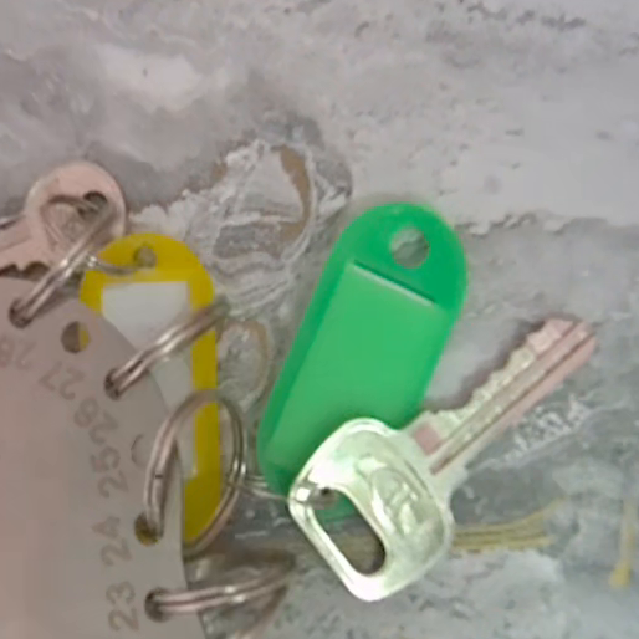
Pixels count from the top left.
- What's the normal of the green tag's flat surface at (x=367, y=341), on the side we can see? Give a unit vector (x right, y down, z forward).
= (0.07, -0.12, -0.99)
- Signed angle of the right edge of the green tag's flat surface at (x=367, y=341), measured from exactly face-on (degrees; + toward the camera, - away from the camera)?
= -7
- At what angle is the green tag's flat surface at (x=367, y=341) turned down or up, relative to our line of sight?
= Up by 6°.
